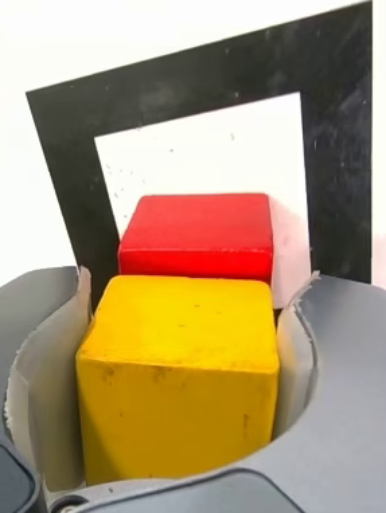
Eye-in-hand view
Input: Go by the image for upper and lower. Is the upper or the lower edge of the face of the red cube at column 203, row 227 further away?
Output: upper
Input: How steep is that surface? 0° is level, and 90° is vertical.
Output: 90°
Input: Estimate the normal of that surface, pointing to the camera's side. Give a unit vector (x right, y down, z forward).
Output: (-0.03, -0.90, -0.43)
